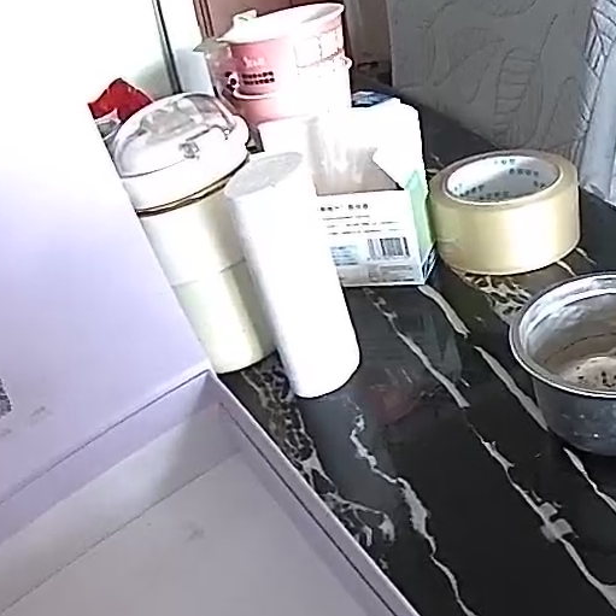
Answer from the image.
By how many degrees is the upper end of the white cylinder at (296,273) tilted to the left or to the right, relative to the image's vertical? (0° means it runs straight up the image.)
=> 16° to the left
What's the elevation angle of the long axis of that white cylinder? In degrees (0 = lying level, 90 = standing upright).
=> 90°
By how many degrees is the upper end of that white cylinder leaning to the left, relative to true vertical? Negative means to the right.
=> 0
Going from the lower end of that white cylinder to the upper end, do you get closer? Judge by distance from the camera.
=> yes
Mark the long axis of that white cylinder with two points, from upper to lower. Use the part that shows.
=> (264,154) and (332,391)
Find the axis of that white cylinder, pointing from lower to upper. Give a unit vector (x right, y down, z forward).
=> (-0.26, -0.83, -0.50)
